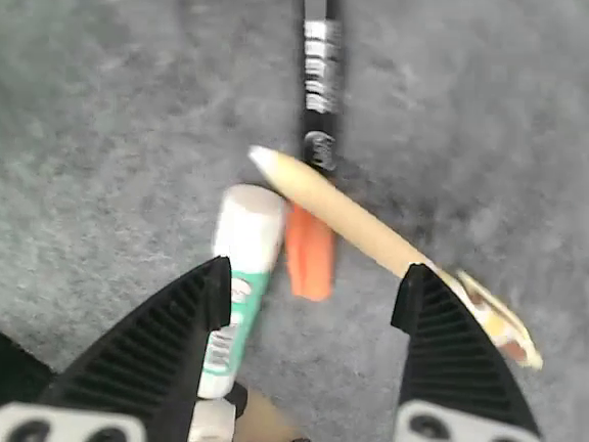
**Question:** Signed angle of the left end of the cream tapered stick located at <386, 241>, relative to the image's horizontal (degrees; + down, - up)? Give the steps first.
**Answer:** Ends: left <249, 151>; right <552, 352>
Result: -34

